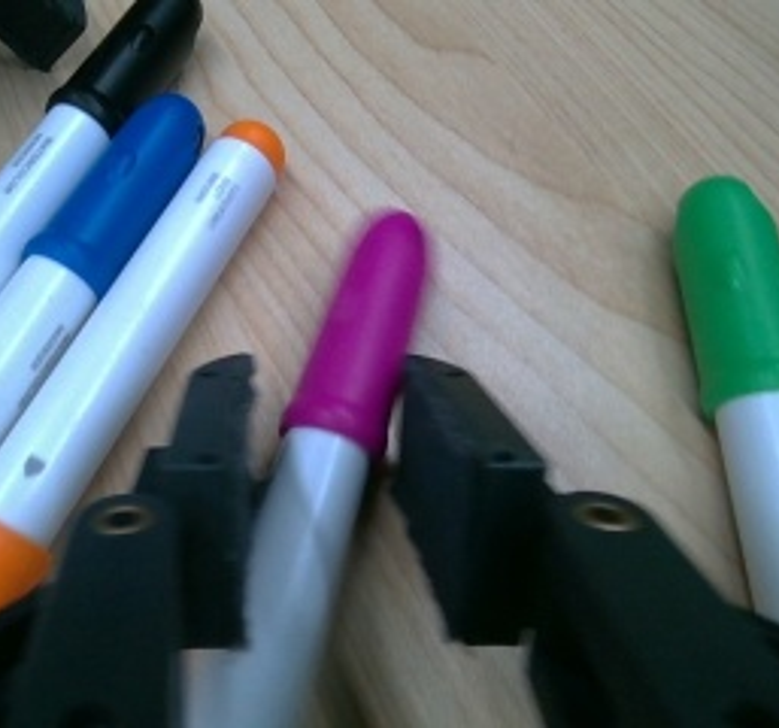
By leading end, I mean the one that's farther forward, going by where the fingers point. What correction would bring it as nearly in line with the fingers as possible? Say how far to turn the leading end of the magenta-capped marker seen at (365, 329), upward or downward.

Turn it down by 40°

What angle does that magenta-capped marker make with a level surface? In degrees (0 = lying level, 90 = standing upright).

4°

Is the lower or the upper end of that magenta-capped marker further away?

Upper

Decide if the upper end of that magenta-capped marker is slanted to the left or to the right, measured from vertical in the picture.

Right

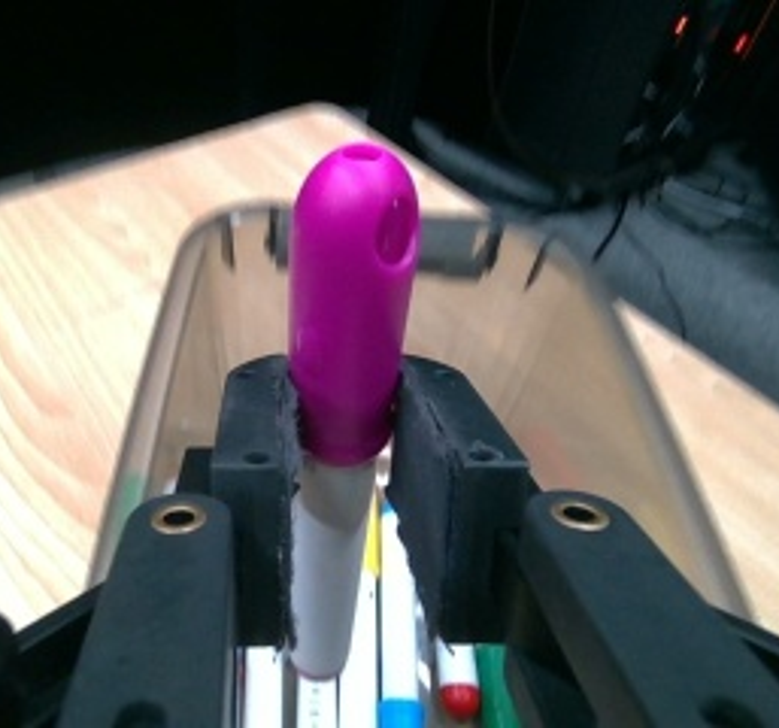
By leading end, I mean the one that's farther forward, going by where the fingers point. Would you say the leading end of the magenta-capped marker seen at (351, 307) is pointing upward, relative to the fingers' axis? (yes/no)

No

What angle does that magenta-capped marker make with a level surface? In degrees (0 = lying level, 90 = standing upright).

76°

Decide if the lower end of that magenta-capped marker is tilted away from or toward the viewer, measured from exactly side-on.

Away

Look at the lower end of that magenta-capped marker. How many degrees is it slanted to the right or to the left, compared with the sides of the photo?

Left by 5°

